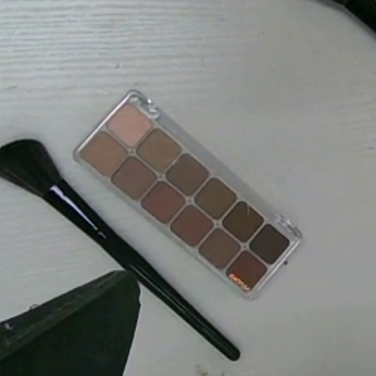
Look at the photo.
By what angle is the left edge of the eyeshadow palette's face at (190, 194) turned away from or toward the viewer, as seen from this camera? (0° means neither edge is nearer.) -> Toward the viewer by 1°.
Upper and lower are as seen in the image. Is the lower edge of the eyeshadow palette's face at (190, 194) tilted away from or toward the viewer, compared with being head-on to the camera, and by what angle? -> 0°.
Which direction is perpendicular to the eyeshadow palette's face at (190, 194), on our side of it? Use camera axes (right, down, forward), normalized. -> [0.01, -0.01, -1.00]
